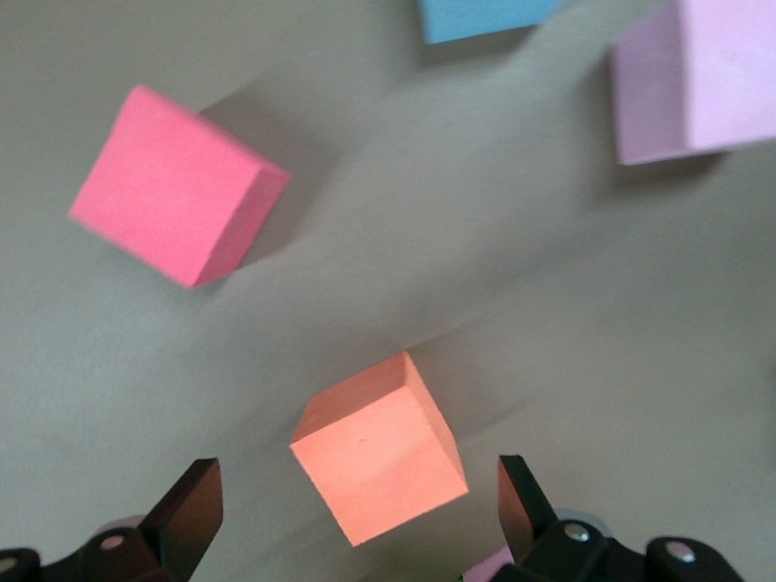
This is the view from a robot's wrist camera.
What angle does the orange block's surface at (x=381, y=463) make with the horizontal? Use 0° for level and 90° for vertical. 1°
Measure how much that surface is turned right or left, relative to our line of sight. left by 2°
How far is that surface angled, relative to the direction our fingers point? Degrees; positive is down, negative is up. 2
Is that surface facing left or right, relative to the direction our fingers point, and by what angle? left by 1°
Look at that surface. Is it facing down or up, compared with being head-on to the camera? down
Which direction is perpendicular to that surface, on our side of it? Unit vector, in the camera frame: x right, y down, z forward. (-0.01, 0.15, -0.99)
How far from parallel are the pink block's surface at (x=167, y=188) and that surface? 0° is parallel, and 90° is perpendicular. 4°
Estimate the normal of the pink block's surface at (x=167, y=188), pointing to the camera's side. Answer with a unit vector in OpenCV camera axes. (0.02, 0.21, -0.98)
